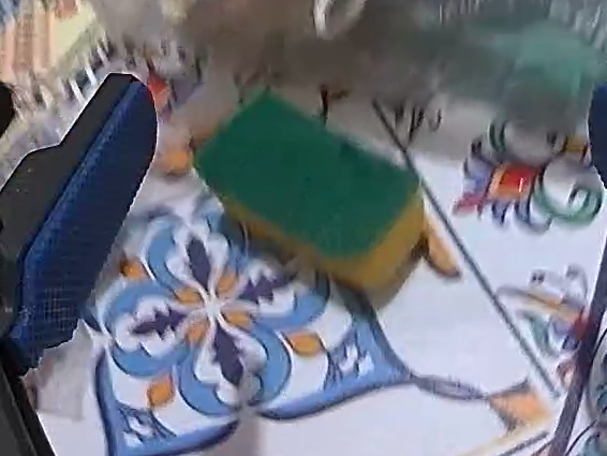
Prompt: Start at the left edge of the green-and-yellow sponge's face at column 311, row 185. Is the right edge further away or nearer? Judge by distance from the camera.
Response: Nearer

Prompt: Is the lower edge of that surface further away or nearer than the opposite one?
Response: Nearer

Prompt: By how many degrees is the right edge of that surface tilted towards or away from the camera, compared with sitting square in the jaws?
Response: 9 degrees towards the camera

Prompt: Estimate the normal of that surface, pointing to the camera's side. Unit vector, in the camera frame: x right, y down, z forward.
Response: (-0.22, -0.50, -0.84)

